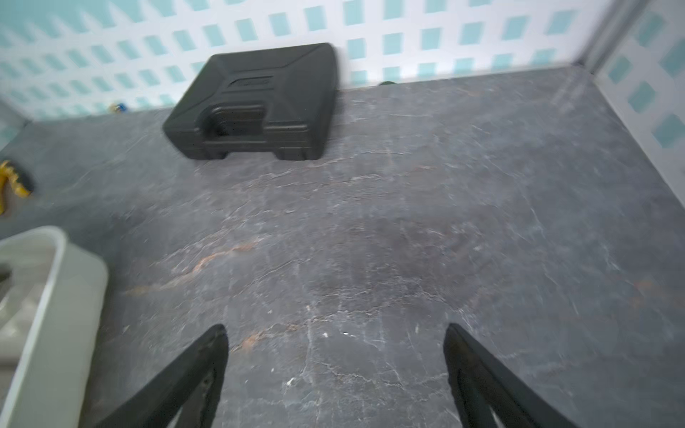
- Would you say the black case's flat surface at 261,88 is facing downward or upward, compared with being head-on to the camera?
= Up
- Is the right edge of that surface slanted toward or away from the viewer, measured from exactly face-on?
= Toward
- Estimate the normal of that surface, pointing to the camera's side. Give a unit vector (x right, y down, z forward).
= (-0.16, -0.49, -0.86)
